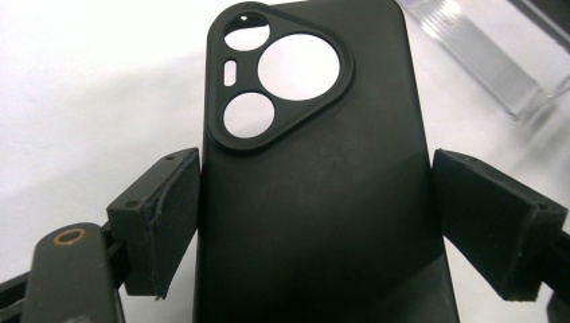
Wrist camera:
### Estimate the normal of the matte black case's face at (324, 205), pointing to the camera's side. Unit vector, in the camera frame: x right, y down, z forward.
(-0.05, -0.25, -0.97)

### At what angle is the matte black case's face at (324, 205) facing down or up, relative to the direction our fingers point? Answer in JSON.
{"direction": "up", "degrees": 32}

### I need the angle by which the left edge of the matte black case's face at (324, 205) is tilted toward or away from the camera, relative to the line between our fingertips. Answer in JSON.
{"direction": "away", "degrees": 3}

